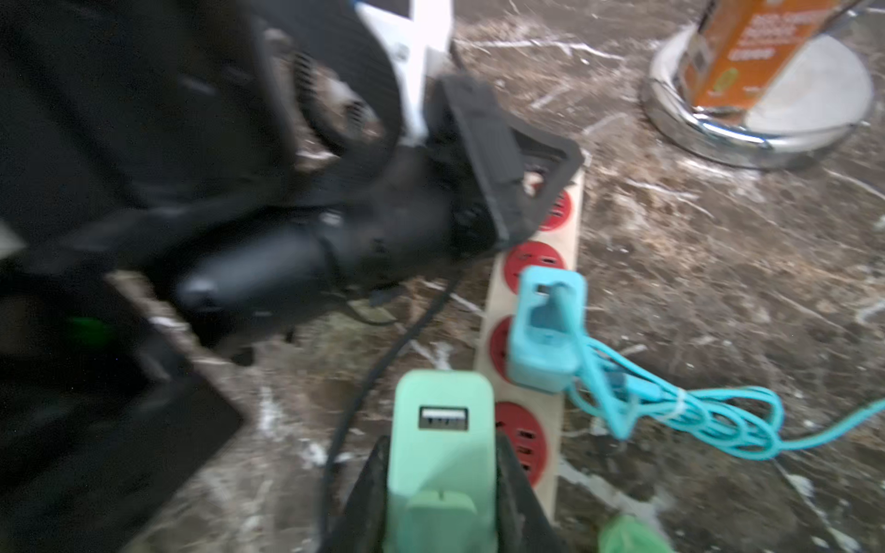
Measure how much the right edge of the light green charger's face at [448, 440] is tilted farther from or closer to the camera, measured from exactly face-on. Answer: Farther by 1 degree.
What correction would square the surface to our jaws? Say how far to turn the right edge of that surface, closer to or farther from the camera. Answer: 0 degrees.
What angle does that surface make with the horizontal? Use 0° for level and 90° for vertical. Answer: 11 degrees.
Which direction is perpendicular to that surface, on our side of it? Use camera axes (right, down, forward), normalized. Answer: (0.00, -0.31, -0.95)
